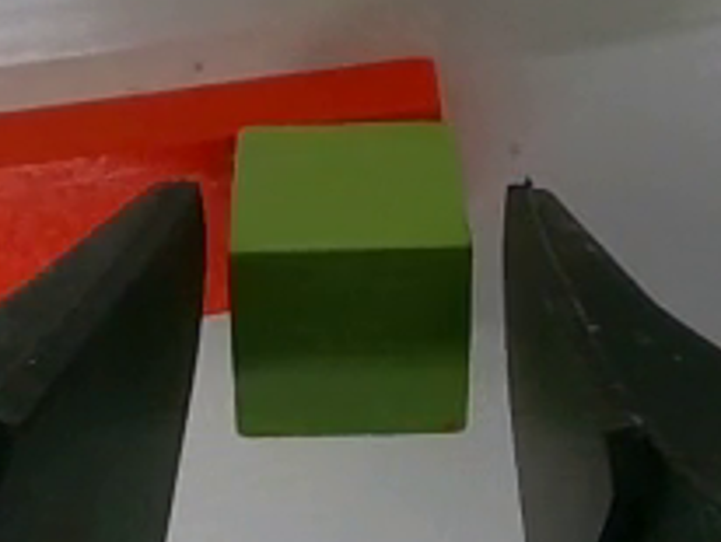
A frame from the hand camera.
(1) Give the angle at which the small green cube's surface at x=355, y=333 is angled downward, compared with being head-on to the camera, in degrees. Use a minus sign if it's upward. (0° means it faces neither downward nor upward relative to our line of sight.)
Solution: 32
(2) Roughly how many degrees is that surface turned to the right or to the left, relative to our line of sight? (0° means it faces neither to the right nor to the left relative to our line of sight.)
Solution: to the right by 2 degrees
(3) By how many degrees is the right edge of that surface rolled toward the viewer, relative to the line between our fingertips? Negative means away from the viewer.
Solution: -4
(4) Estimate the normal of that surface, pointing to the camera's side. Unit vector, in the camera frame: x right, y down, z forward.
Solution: [0.03, 0.50, -0.87]
